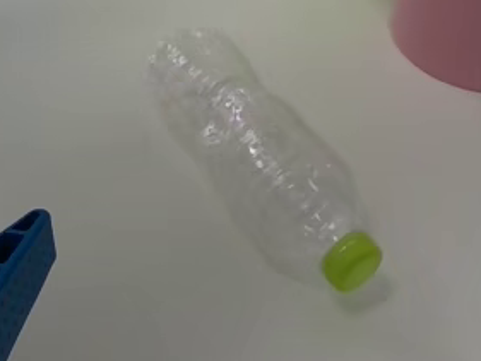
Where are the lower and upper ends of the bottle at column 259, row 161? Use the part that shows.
column 361, row 284 and column 161, row 42

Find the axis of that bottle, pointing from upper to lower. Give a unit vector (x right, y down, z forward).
x=0.52, y=0.65, z=-0.55

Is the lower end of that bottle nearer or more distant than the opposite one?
nearer

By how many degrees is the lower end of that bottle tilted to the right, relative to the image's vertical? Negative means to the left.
40

